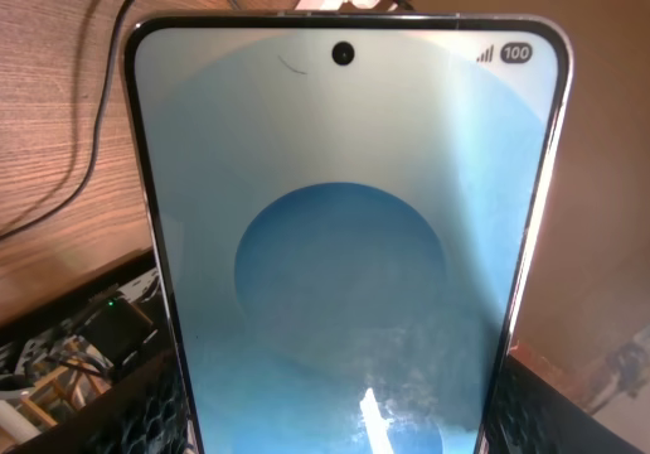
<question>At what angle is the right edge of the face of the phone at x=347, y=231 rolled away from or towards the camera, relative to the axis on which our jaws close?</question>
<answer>1° towards.</answer>
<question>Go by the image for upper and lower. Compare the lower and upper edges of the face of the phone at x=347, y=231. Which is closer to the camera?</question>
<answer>Upper.</answer>
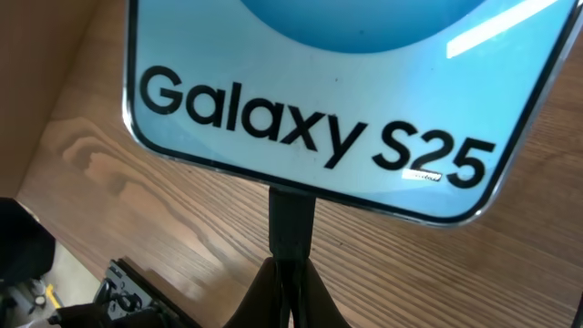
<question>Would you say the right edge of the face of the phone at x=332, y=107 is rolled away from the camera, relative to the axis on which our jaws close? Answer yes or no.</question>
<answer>No.</answer>
